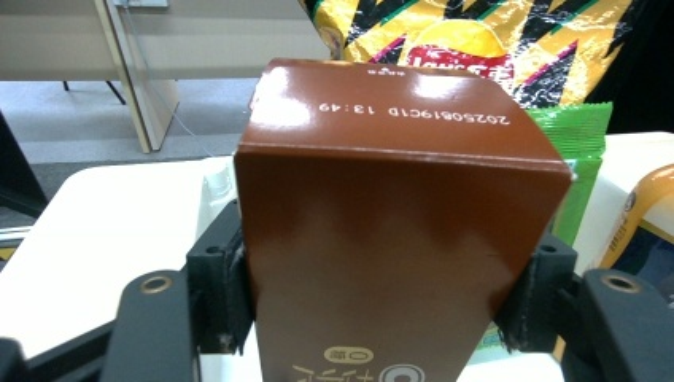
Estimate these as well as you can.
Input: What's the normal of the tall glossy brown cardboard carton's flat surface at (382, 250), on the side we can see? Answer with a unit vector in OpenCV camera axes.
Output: (0.00, 0.59, -0.81)
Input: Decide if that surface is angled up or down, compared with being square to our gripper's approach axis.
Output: down
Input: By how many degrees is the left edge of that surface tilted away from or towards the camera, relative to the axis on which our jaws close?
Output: 0°
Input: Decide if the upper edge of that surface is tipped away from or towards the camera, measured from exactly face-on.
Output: towards
